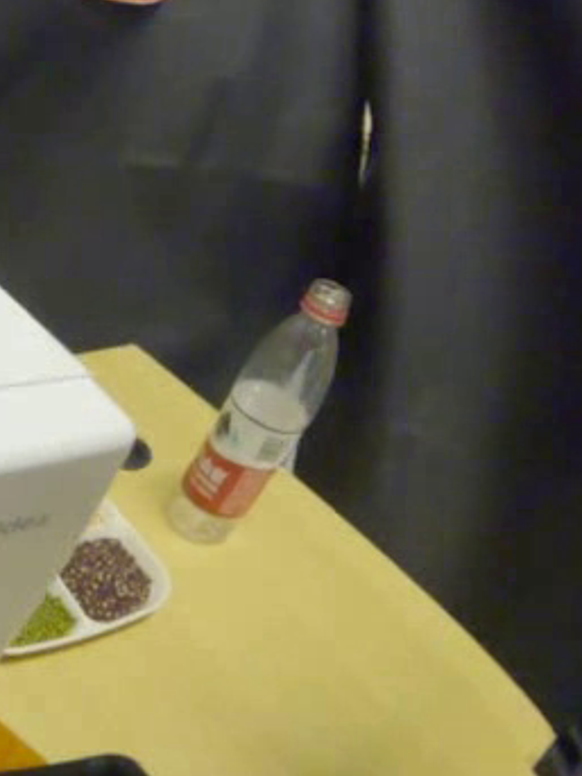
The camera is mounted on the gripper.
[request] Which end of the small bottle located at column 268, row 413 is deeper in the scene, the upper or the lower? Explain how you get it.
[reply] Ends: upper column 334, row 282; lower column 186, row 537
Axis, lower to upper (right, down, forward): x=0.44, y=-0.85, z=-0.29
Result: Lower
